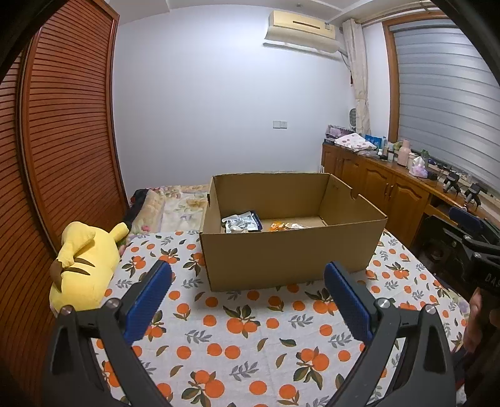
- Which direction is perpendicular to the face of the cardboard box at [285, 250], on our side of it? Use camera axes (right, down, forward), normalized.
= [0.11, 0.48, -0.87]
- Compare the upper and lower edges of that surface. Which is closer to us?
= upper
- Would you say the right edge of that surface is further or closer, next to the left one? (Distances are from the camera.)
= further
